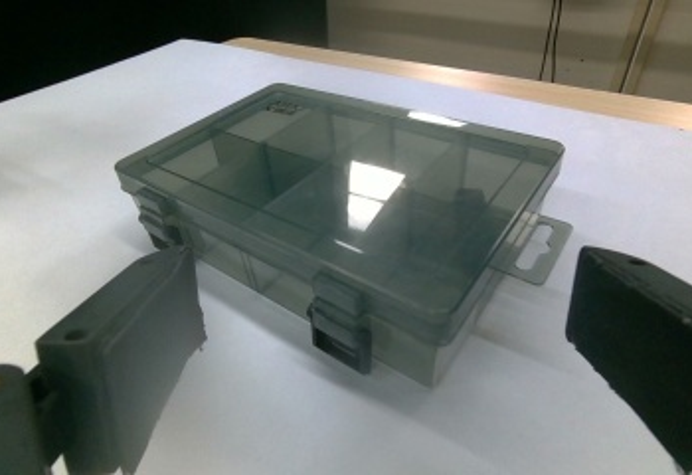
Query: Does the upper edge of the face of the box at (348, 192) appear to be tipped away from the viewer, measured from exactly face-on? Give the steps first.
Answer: Normal (right, down, forward): (-0.05, -0.79, -0.61)
Result: yes
